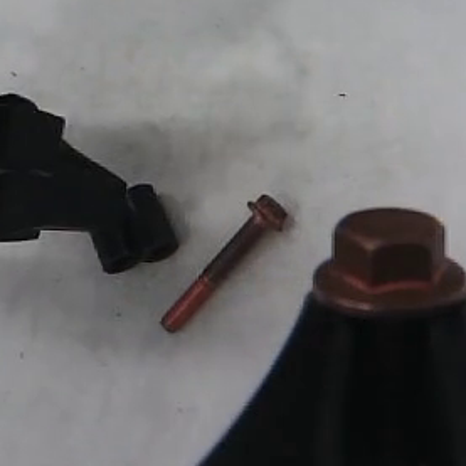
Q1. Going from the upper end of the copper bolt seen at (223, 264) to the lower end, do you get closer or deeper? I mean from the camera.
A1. Deeper.

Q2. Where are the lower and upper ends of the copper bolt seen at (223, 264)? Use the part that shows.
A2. (166, 329) and (277, 202)

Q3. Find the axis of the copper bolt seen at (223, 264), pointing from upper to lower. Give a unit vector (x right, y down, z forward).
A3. [-0.65, 0.75, 0.15]

